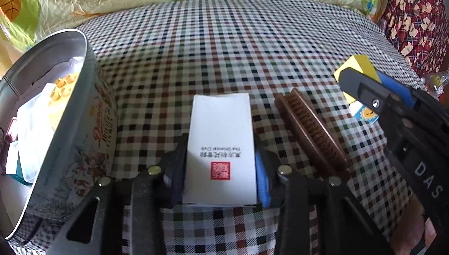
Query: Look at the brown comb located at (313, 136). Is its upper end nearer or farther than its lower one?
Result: Farther
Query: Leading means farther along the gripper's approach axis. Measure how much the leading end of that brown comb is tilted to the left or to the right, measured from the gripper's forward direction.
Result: To the left by 26°
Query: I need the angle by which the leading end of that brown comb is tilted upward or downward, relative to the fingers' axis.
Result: Upward by 32°
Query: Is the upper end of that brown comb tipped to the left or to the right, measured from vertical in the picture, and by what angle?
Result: To the left by 35°
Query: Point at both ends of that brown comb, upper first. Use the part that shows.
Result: (279, 91) and (344, 183)
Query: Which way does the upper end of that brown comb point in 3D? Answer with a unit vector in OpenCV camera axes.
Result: x=-0.40, y=-0.79, z=0.46
